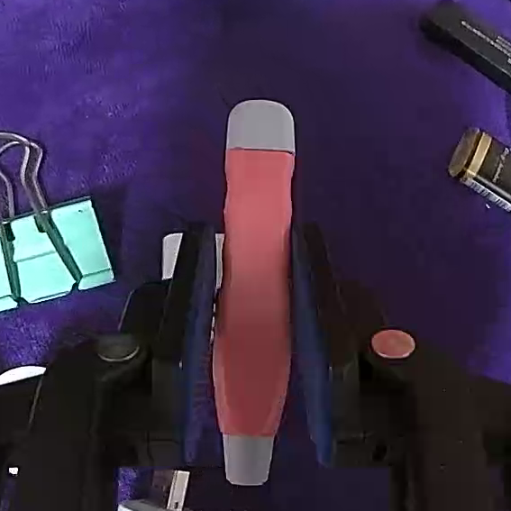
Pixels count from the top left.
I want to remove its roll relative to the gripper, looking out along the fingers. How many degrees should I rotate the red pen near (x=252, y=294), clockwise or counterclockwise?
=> Turn it 3° counterclockwise
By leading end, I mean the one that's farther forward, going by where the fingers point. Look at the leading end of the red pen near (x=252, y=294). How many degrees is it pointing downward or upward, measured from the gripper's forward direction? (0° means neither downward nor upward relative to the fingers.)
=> 48° upward
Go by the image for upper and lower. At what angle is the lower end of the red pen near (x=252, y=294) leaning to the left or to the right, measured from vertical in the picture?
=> 2° to the left
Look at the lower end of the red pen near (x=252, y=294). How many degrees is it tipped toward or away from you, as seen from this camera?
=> 7° toward me
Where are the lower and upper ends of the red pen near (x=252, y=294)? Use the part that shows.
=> (x=245, y=486) and (x=258, y=100)
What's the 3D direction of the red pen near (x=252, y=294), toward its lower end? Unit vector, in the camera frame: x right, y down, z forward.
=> (-0.03, 0.98, -0.18)
